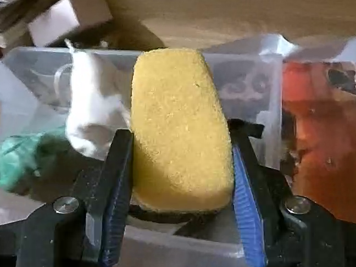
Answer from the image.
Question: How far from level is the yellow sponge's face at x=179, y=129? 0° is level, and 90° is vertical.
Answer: 14°

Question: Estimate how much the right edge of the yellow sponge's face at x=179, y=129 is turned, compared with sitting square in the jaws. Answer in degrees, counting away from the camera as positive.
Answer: -2

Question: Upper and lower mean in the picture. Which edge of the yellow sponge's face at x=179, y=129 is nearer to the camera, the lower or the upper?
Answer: the lower edge

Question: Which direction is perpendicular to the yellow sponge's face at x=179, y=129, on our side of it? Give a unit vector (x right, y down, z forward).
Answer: x=-0.04, y=-0.55, z=-0.84

